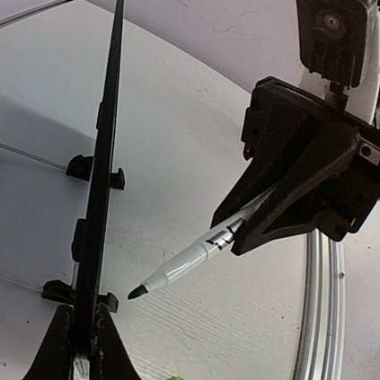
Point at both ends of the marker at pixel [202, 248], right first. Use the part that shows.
[271, 190] and [129, 300]

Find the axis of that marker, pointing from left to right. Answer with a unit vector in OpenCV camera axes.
x=0.69, y=-0.44, z=0.57

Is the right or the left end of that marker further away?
The right end

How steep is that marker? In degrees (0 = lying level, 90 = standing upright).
13°

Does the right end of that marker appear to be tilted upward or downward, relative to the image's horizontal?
Upward

